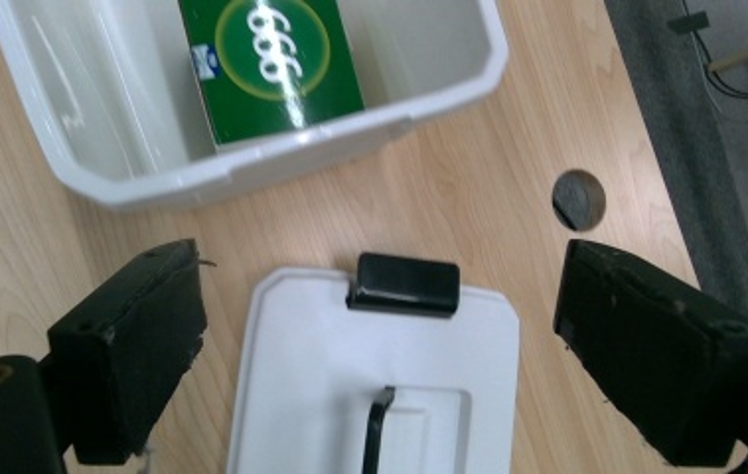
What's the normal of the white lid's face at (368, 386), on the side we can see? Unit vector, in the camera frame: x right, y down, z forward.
(0.26, -0.03, -0.96)

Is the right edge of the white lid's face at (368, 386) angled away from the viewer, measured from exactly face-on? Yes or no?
yes

